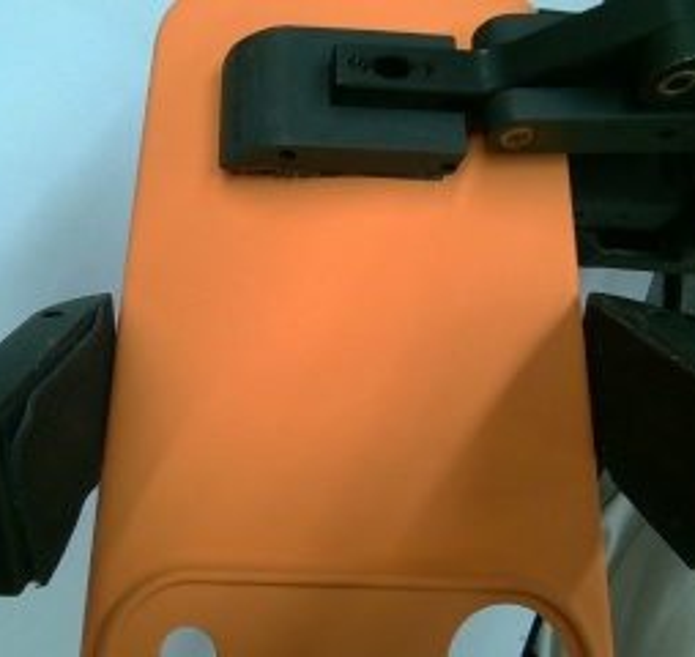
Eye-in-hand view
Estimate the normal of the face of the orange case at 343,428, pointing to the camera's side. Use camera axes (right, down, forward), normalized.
[0.12, -0.20, -0.97]
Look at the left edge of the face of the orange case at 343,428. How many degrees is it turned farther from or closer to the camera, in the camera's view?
6 deg closer
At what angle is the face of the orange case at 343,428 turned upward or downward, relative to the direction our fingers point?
29 deg up
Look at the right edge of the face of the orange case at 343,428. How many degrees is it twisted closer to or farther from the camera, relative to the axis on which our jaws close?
3 deg farther
